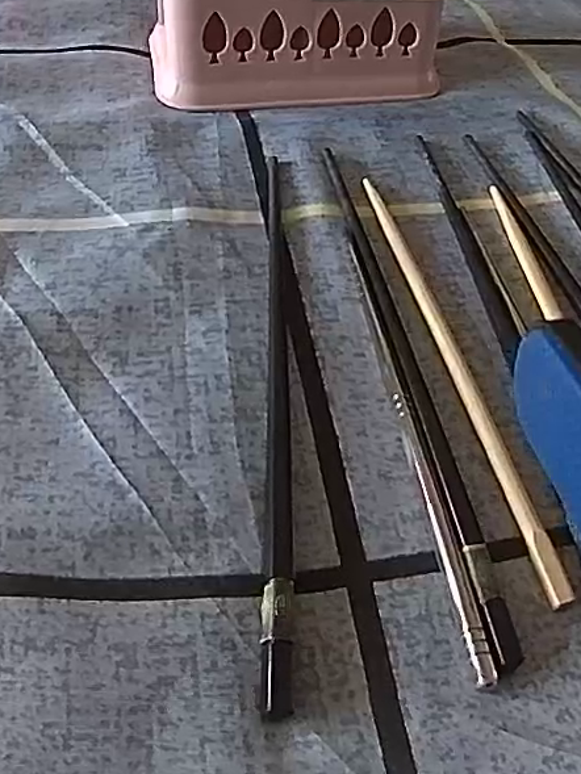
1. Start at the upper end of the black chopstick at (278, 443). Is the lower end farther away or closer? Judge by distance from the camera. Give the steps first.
Ends: lower (273, 720); upper (276, 160)
Axis, upper to lower (right, down, forward): (0.02, 0.76, -0.65)
Result: closer
